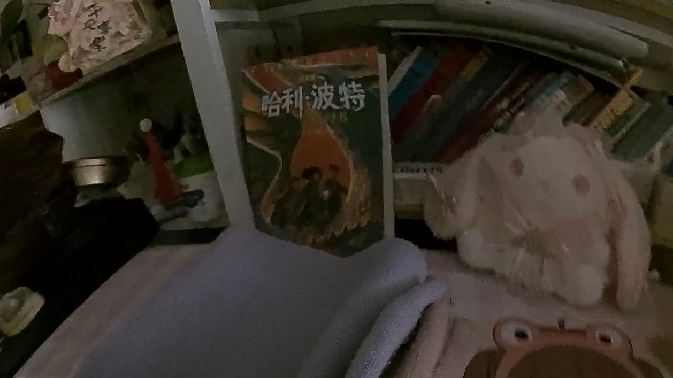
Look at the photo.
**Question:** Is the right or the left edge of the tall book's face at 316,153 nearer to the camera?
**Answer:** the right edge

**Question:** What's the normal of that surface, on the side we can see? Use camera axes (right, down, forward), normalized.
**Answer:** (-0.44, 0.13, -0.89)

